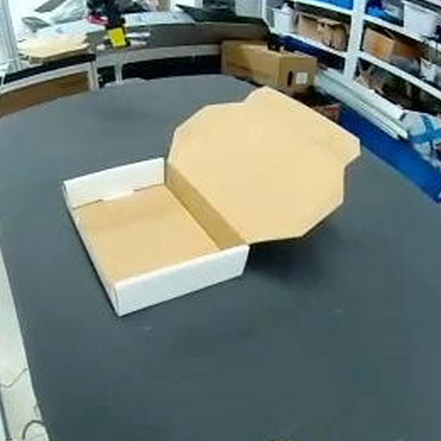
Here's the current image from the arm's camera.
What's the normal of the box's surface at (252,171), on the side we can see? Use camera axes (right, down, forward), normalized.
[-0.35, -0.53, -0.77]
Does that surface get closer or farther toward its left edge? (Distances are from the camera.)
farther
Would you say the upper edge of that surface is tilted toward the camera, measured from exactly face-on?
no
